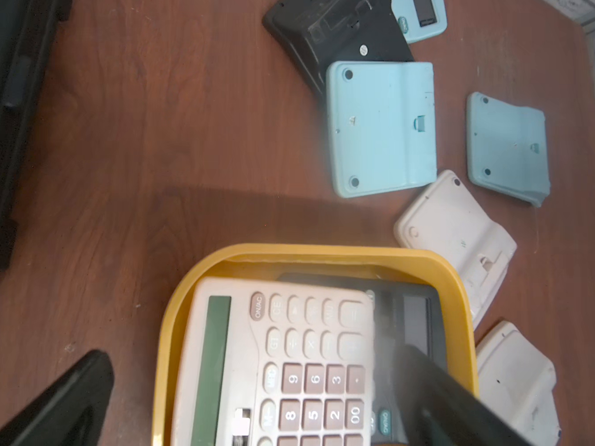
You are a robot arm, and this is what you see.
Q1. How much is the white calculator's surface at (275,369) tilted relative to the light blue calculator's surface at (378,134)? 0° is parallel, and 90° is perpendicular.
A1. 14 degrees.

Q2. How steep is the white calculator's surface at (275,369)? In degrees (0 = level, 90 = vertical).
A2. 2 degrees.

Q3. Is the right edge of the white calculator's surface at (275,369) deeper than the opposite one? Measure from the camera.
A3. Yes.

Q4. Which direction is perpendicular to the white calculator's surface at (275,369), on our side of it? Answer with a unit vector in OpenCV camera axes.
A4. (0.49, -0.09, -0.87)

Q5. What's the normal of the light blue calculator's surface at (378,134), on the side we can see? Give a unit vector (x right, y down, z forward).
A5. (0.38, 0.12, -0.92)

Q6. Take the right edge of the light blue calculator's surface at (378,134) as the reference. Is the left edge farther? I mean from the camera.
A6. No.

